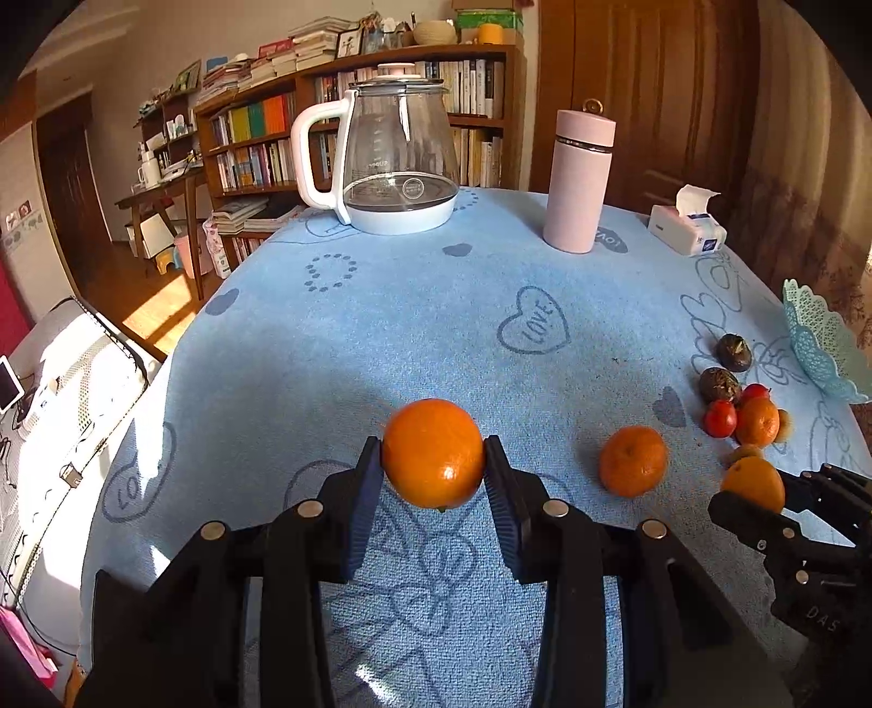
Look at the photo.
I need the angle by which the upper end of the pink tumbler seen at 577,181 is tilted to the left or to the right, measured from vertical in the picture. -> To the right by 9 degrees.
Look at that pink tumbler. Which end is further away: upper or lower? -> The lower end.
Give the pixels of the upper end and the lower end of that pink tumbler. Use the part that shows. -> 586,111 and 565,251
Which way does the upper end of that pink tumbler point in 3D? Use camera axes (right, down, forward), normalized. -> [-0.02, -0.70, -0.71]
